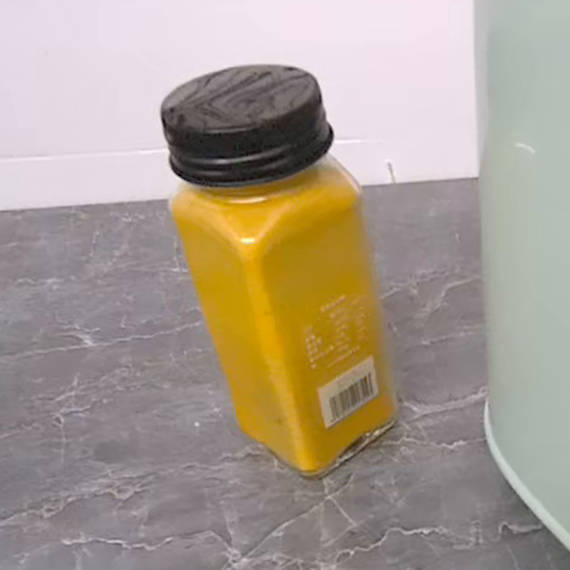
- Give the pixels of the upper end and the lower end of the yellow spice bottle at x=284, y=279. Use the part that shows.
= x=224, y=69 and x=337, y=467
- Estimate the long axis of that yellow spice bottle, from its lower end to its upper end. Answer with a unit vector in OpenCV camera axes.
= [-0.24, -0.87, -0.43]
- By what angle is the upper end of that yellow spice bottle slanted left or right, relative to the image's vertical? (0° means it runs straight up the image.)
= left by 16 degrees
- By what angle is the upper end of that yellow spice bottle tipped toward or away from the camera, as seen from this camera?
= toward the camera by 26 degrees
